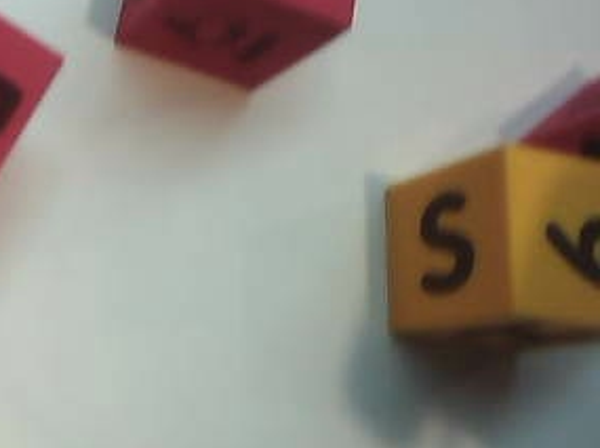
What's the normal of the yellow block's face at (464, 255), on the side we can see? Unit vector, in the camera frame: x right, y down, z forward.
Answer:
(-0.82, -0.15, -0.55)
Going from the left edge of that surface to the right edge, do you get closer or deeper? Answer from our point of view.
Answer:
Closer
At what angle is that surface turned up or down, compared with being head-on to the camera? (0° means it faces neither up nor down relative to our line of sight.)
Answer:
Up by 11°
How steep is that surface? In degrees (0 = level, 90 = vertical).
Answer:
89°
